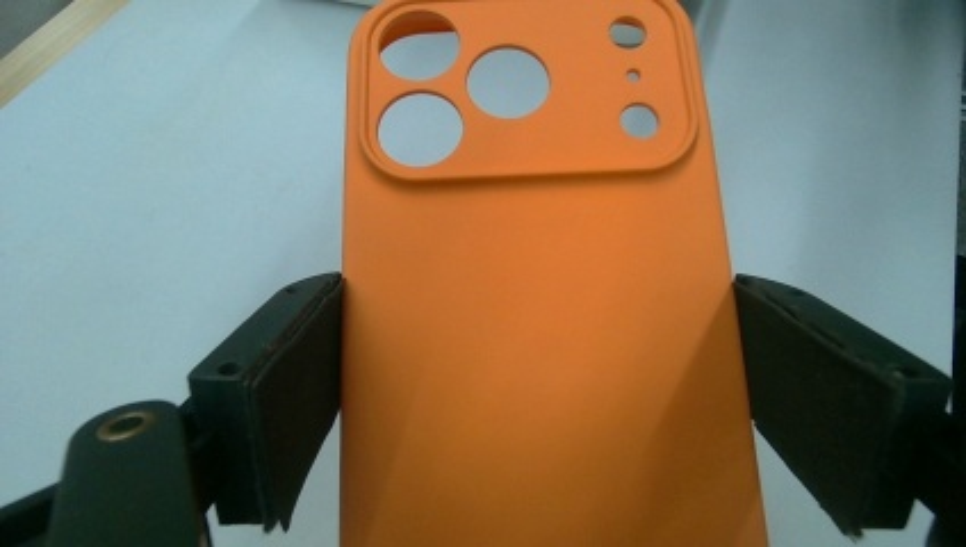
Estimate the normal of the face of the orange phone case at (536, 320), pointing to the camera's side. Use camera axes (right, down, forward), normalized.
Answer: x=-0.01, y=-0.19, z=-0.98
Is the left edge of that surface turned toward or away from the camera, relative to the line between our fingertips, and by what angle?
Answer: 1 degree away from the camera.
